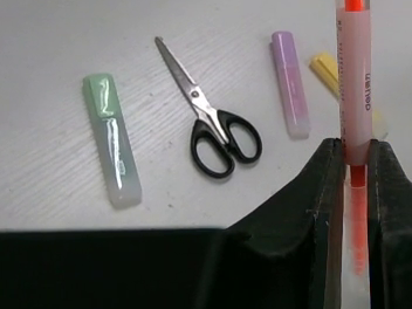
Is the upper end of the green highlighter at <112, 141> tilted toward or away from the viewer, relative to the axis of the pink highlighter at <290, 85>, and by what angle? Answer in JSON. {"direction": "none", "degrees": 0}
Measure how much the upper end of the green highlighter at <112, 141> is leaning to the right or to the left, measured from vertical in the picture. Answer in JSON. {"direction": "left", "degrees": 14}
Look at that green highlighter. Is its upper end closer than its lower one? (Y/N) N
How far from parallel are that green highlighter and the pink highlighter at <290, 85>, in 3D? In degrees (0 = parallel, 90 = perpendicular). 8 degrees
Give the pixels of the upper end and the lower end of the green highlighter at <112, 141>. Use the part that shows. <95, 74> and <128, 206>
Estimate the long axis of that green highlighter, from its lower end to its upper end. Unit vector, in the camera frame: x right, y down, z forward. x=-0.28, y=-0.94, z=0.20
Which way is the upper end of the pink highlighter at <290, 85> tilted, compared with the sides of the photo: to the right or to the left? Left
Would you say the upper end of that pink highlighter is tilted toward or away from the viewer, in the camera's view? Away
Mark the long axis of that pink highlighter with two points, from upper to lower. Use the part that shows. <280, 31> and <301, 139>
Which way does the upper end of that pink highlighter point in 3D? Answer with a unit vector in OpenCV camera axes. x=-0.14, y=-0.96, z=0.22
